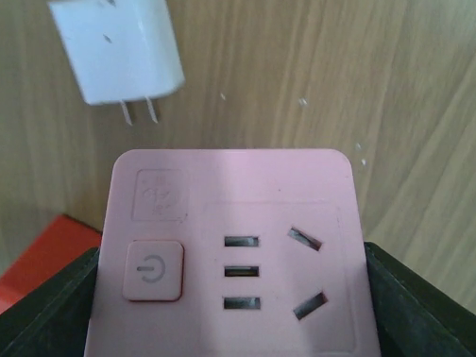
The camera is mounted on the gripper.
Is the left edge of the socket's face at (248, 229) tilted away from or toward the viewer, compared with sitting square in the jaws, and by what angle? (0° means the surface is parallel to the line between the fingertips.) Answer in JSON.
{"direction": "none", "degrees": 0}
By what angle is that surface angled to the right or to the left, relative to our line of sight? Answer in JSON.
{"direction": "right", "degrees": 2}
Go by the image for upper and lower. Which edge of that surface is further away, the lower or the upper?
Upper.
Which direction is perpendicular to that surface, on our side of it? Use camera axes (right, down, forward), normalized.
x=0.00, y=-0.36, z=-0.93
